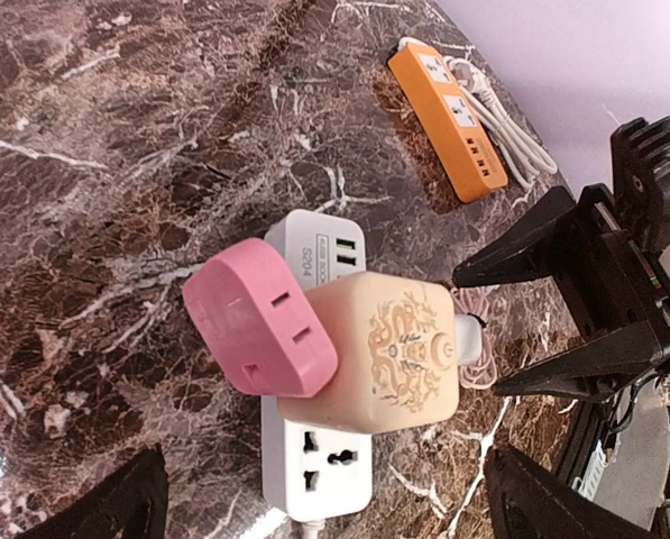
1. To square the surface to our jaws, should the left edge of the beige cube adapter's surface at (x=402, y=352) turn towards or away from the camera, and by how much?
turn it 35 degrees away from the camera
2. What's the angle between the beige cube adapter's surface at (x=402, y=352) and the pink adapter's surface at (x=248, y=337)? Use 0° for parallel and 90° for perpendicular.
89 degrees
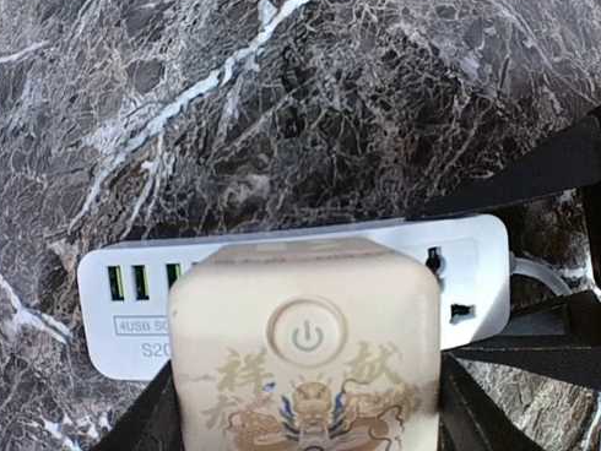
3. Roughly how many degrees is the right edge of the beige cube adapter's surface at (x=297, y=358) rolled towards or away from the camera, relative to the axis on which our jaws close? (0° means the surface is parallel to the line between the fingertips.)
4 degrees away
